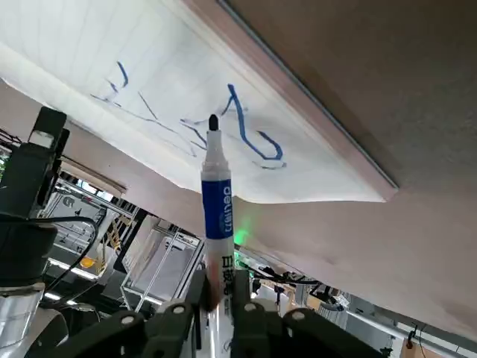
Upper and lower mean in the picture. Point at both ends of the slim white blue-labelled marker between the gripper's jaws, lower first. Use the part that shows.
column 224, row 356 and column 214, row 115
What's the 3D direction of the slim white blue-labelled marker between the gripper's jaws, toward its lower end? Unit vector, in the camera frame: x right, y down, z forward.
x=0.02, y=0.98, z=0.18
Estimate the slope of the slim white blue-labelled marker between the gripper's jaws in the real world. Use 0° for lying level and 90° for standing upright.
52°
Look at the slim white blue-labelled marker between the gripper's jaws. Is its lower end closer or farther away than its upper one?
farther away
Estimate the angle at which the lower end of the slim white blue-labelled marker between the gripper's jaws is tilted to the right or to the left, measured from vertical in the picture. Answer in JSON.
{"direction": "right", "degrees": 2}
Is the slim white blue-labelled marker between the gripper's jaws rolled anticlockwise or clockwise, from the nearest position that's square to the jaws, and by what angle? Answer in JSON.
{"direction": "anticlockwise", "degrees": 1}
